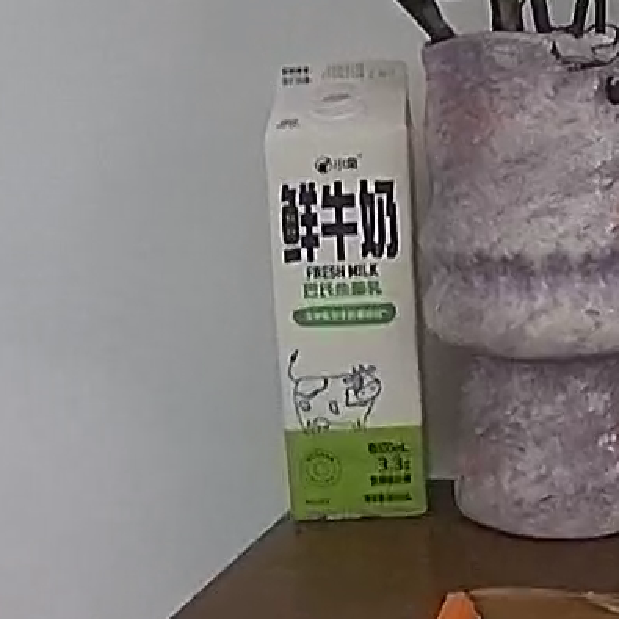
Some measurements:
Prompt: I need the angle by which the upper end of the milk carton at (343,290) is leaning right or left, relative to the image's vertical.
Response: 2 deg left

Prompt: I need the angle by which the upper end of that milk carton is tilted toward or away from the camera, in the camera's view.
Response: 7 deg toward the camera

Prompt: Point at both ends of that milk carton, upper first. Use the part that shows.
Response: (338,62) and (355,518)

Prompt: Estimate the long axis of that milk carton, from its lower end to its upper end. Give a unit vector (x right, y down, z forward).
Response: [-0.05, -0.99, -0.14]

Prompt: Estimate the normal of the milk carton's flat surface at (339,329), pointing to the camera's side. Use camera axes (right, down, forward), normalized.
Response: [-0.15, 0.15, -0.98]

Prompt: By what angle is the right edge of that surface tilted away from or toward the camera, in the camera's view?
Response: 7 deg toward the camera

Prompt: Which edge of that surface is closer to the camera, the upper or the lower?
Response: the upper edge

